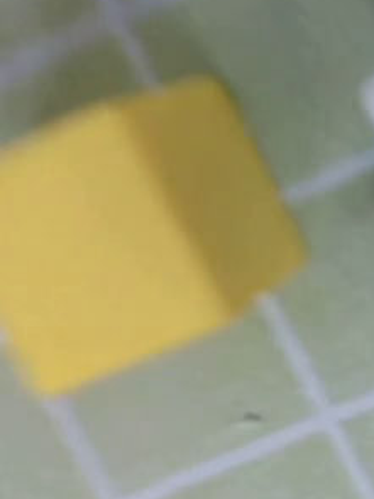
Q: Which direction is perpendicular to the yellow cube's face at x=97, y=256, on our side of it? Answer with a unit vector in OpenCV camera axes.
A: x=-0.43, y=0.29, z=-0.86
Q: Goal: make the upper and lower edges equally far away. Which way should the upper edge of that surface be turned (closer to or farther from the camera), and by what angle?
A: Turn it 20 deg farther from the camera
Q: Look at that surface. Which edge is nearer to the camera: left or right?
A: The right edge
